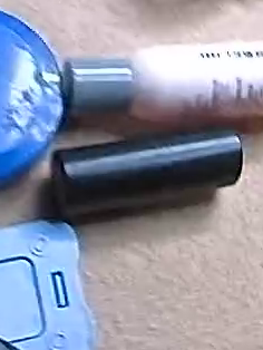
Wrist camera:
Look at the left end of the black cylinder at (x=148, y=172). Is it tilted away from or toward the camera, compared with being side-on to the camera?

Toward

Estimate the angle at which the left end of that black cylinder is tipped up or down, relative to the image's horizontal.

Down by 10 degrees

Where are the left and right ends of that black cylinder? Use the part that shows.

(x=51, y=188) and (x=243, y=153)

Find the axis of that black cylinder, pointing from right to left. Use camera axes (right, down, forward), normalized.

[-0.92, 0.13, -0.38]

